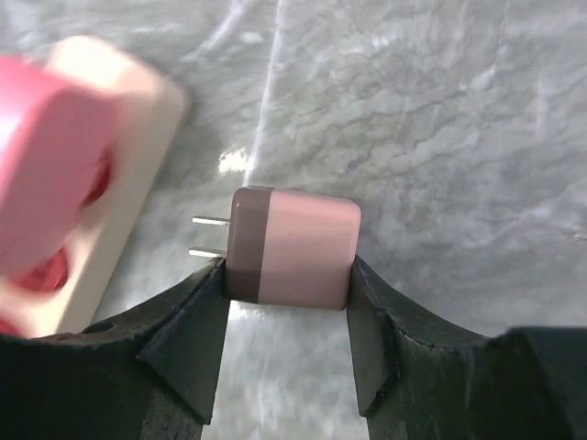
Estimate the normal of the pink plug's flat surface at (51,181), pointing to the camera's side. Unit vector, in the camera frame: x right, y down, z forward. (0.88, 0.45, 0.16)
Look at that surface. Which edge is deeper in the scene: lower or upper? Lower
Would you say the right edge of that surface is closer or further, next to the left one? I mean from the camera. Further
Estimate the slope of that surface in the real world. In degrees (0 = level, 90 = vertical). 80°
